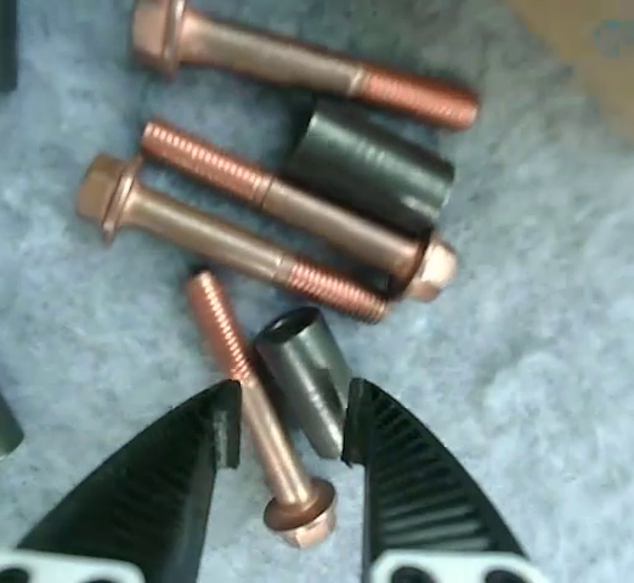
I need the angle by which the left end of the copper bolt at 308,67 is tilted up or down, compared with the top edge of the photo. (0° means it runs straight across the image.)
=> 14° up
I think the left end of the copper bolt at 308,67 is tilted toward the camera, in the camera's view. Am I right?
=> yes
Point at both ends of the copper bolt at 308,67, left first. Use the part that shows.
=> 132,22 and 478,110
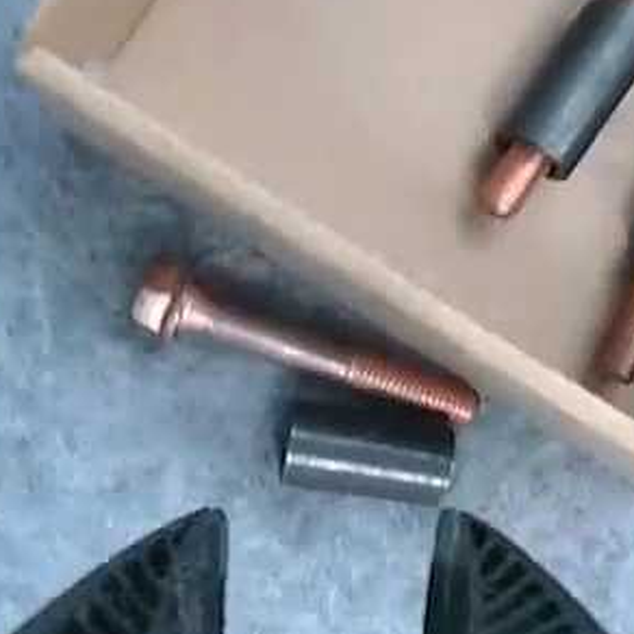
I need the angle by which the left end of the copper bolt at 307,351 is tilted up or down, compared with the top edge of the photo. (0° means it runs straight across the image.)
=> 19° up
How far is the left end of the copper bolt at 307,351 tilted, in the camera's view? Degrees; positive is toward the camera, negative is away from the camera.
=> 12
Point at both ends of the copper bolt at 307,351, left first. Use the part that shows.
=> 137,292 and 477,410
